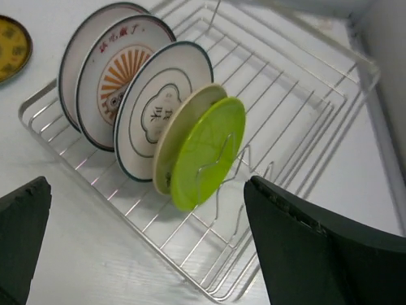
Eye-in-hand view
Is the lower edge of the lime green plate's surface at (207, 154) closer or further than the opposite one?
Further

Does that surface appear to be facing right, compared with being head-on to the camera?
Yes

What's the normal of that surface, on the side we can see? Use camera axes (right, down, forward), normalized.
[0.78, 0.40, -0.49]

